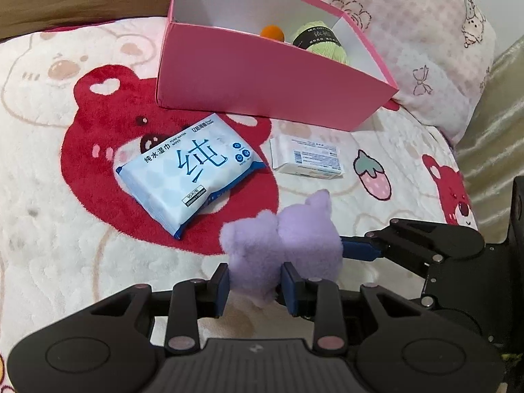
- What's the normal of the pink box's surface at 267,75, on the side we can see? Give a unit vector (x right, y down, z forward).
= [0.17, 0.93, -0.32]
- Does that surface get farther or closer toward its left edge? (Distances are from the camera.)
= closer
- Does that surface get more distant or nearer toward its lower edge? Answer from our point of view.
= more distant
